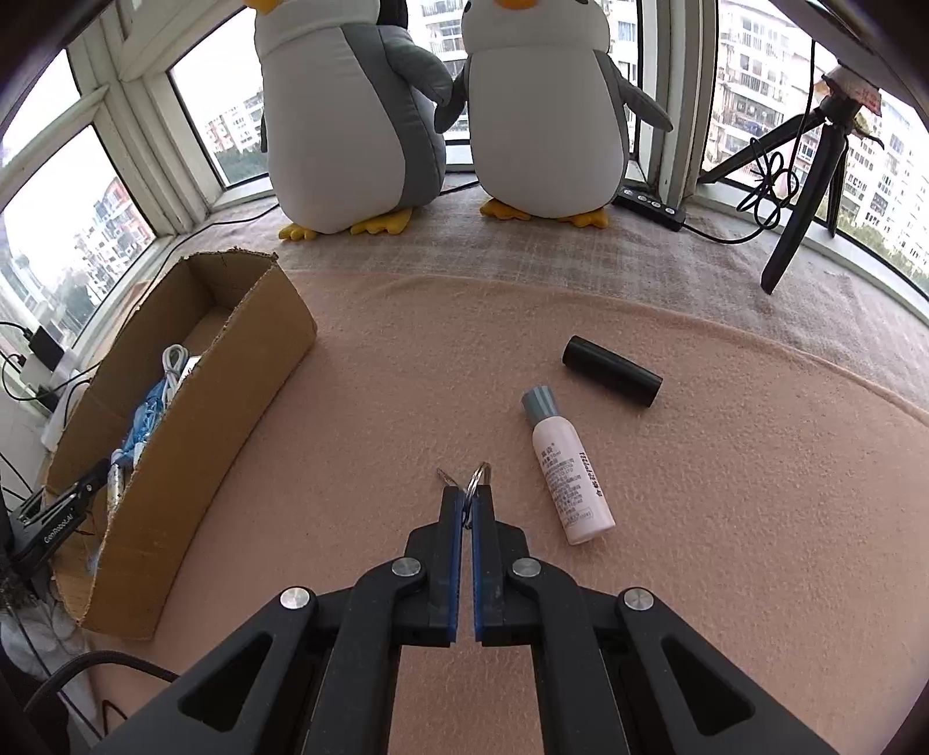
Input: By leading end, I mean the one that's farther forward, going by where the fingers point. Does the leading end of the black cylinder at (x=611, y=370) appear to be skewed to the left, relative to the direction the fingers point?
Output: Yes
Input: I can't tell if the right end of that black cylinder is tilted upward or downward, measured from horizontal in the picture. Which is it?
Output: Down
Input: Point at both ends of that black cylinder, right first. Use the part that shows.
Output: (x=656, y=394) and (x=565, y=347)
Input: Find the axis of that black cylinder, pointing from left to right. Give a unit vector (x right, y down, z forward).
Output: [0.78, 0.43, -0.45]
